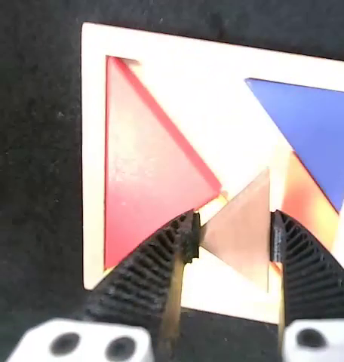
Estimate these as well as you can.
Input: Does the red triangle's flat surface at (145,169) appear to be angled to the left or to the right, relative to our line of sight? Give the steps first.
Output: Normal (right, down, forward): x=-0.26, y=0.31, z=-0.91
Result: to the left
